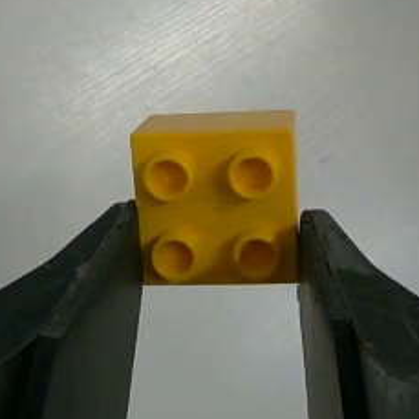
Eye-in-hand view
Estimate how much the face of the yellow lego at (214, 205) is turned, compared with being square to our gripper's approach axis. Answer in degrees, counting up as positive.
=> 40
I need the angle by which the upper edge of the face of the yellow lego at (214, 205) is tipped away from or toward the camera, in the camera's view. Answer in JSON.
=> {"direction": "toward", "degrees": 15}
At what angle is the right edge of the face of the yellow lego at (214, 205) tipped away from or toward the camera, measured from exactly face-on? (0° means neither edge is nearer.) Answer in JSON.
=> {"direction": "toward", "degrees": 7}
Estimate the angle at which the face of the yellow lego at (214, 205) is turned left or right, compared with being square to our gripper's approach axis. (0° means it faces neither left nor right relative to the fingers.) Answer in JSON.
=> {"direction": "left", "degrees": 5}
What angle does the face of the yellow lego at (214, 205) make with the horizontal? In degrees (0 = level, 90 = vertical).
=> 26 degrees.
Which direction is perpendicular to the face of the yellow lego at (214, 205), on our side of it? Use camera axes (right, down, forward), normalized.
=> x=-0.12, y=0.27, z=-0.96
